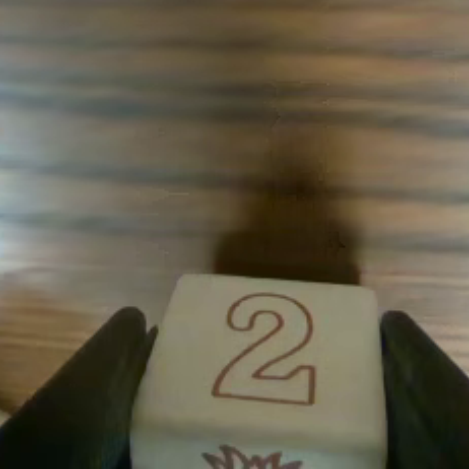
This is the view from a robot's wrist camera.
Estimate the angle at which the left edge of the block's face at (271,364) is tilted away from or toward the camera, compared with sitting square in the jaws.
1° away.
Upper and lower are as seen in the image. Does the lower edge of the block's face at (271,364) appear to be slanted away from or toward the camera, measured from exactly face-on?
Toward.
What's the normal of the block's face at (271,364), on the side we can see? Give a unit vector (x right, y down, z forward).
x=-0.03, y=-0.81, z=-0.59
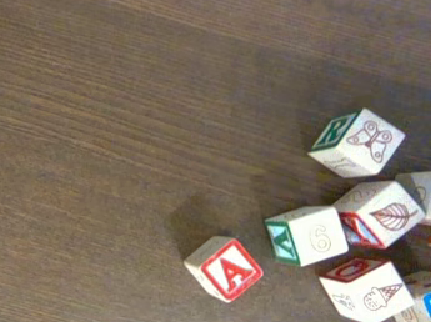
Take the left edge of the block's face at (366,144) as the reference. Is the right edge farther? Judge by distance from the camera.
Yes.
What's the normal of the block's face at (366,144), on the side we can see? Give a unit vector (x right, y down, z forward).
x=0.34, y=-0.10, z=-0.94
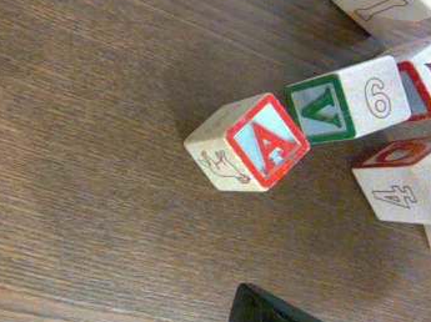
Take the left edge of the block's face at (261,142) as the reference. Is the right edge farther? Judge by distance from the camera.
Yes.
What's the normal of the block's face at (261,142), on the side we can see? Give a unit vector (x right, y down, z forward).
x=0.54, y=-0.06, z=-0.84
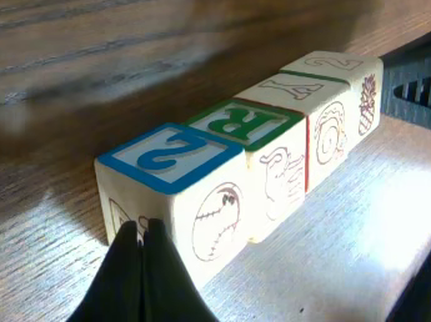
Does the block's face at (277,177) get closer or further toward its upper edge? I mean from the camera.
Closer.
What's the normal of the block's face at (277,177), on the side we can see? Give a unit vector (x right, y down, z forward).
x=0.77, y=0.27, z=-0.57
